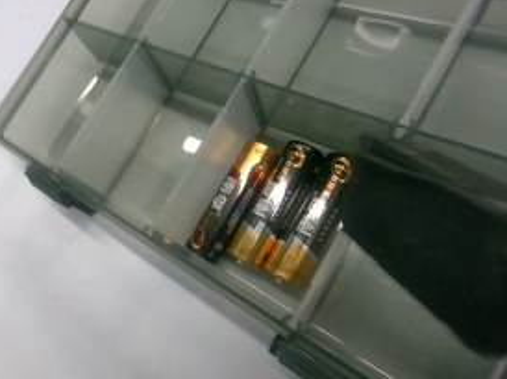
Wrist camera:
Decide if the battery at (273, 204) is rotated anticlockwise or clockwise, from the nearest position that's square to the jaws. clockwise
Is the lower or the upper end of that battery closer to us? the lower end
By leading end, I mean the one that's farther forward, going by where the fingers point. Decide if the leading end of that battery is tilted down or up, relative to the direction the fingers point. up
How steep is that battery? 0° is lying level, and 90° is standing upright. 1 deg
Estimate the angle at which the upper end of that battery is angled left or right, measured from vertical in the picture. 30 deg right
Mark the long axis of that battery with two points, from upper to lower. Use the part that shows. (308, 145) and (239, 263)
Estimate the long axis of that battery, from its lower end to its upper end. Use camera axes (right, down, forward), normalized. x=0.49, y=-0.85, z=0.20
